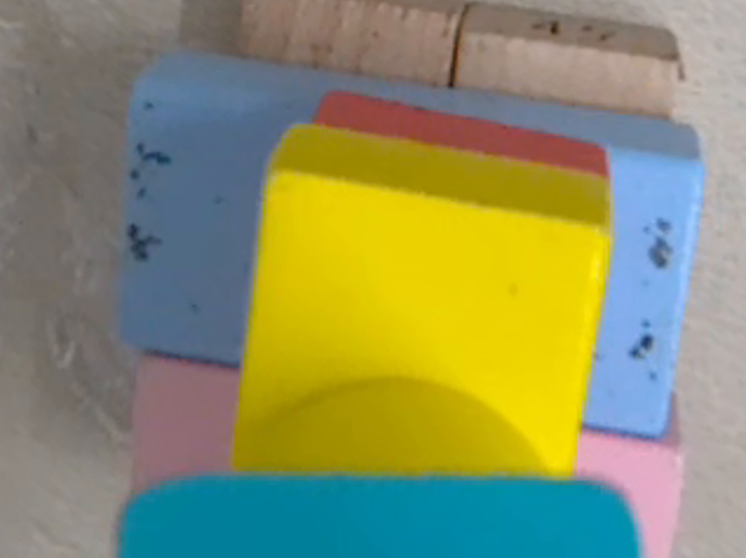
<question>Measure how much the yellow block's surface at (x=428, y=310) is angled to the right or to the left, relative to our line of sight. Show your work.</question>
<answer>Normal (right, down, forward): (-0.12, 0.31, -0.94)
Result: 5 degrees to the left</answer>
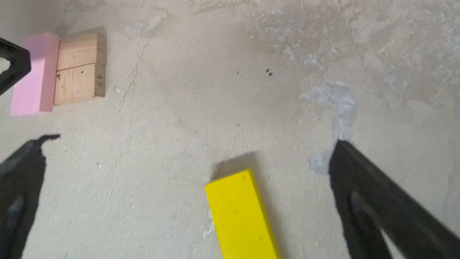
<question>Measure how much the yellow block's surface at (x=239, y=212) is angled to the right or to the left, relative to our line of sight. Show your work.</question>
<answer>Normal (right, down, forward): (-0.22, 0.00, -0.98)
Result: 12 degrees to the left</answer>
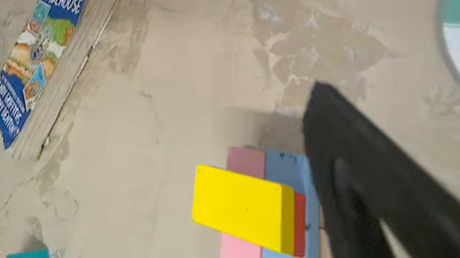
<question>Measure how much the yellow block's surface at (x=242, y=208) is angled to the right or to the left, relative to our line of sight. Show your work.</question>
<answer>Normal (right, down, forward): (-0.53, -0.17, -0.83)
Result: 32 degrees to the left</answer>
